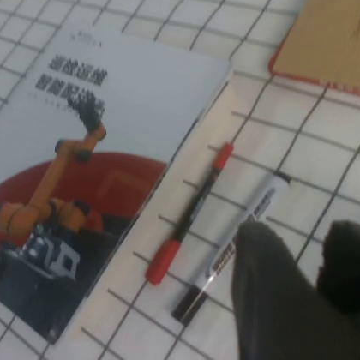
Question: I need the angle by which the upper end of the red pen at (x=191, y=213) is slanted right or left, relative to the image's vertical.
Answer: Right by 30°

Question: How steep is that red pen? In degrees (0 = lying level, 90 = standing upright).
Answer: 1°

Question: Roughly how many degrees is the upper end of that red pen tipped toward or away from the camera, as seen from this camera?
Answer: Away by 12°

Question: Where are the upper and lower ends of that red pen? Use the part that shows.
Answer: (x=231, y=144) and (x=150, y=282)

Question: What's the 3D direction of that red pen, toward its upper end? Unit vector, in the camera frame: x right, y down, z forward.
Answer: [0.50, -0.83, 0.24]

